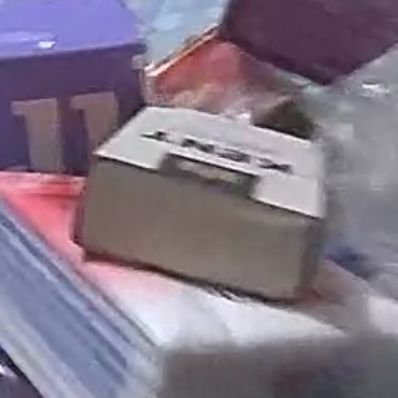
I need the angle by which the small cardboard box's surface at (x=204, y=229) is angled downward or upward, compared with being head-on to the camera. Downward by 20 deg
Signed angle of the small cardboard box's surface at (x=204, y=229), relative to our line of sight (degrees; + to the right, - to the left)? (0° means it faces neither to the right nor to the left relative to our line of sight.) -12
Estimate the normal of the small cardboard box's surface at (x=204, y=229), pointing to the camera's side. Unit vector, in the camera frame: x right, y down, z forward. x=-0.20, y=0.30, z=-0.93
